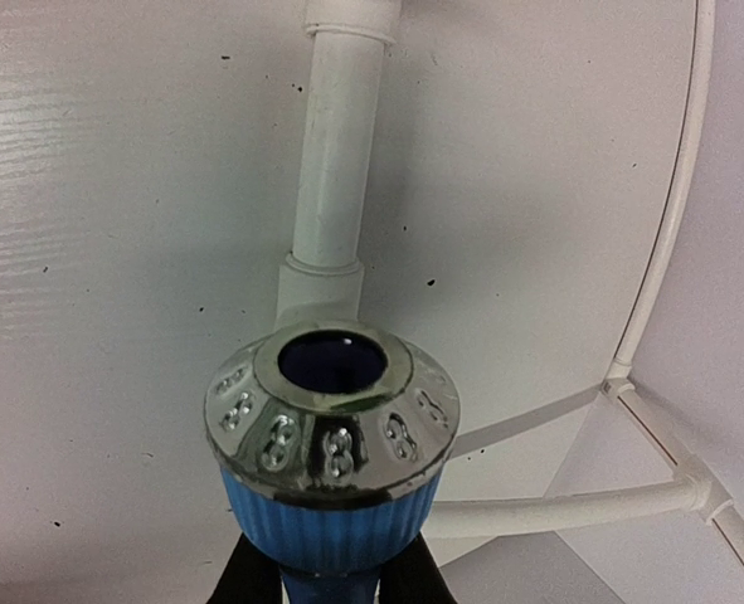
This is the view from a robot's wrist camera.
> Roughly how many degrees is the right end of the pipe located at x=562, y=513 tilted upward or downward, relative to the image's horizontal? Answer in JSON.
{"direction": "up", "degrees": 6}
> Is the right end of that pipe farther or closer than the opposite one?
Farther
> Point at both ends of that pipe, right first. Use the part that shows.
x=700, y=490 and x=423, y=520
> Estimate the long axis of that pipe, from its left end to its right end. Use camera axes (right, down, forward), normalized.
(0.98, 0.12, 0.17)
